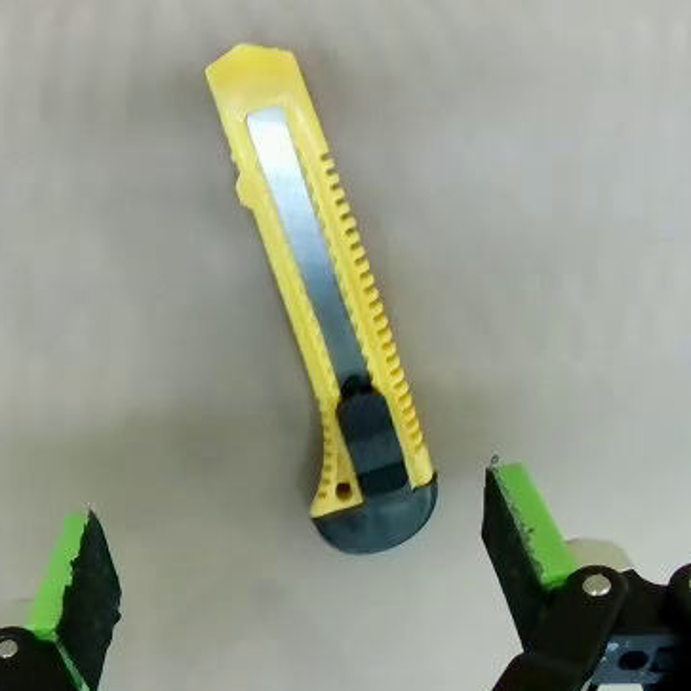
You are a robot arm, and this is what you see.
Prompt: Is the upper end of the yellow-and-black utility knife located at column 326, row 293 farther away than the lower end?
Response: No.

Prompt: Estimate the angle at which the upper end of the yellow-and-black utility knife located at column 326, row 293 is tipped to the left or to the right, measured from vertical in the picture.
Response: Left by 18°.

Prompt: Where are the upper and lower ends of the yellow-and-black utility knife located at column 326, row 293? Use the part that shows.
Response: column 243, row 44 and column 403, row 544

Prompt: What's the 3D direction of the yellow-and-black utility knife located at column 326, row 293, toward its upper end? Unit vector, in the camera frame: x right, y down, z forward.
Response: [-0.29, -0.91, -0.31]

